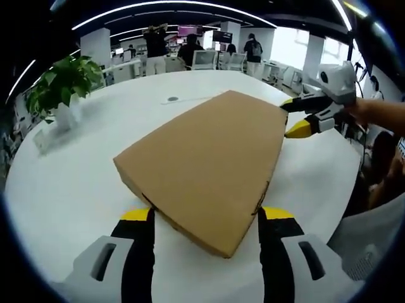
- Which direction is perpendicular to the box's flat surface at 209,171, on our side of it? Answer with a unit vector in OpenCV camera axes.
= [0.04, -0.70, -0.72]
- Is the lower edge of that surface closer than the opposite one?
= Yes
